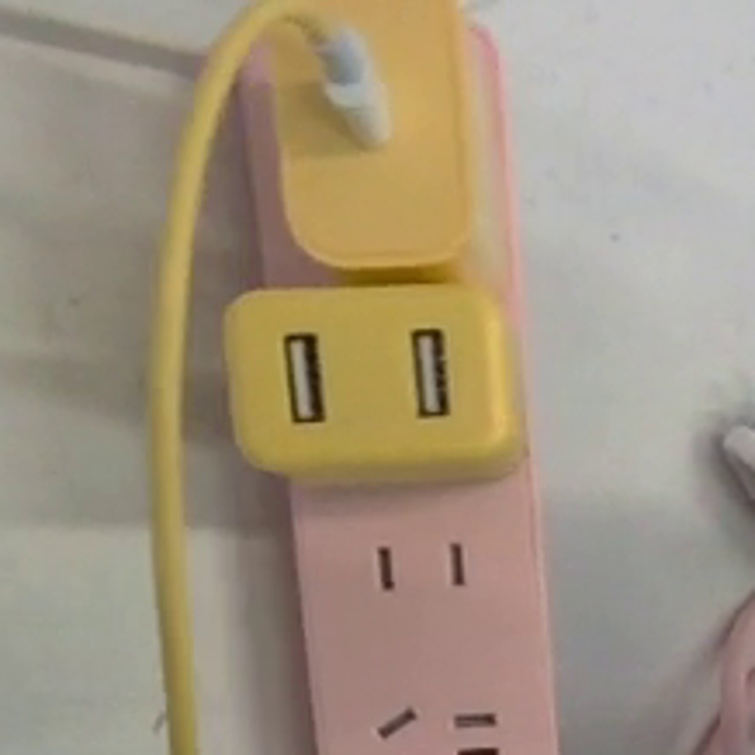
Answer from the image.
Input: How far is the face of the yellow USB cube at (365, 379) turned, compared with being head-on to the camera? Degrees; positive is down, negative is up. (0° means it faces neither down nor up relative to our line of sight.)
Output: -4
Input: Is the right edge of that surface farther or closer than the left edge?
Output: Closer.
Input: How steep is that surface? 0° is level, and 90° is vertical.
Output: 52 deg.
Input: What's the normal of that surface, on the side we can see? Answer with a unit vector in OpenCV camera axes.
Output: x=-0.16, y=-0.07, z=-0.98
